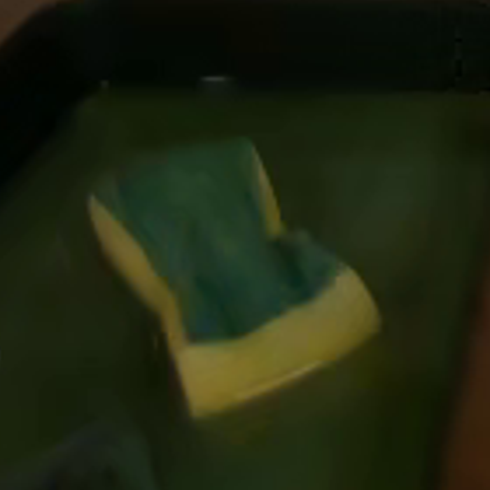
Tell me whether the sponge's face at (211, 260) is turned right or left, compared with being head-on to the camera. left
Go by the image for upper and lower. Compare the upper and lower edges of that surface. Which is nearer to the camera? lower
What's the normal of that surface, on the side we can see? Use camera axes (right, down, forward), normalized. x=-0.10, y=-0.72, z=-0.69
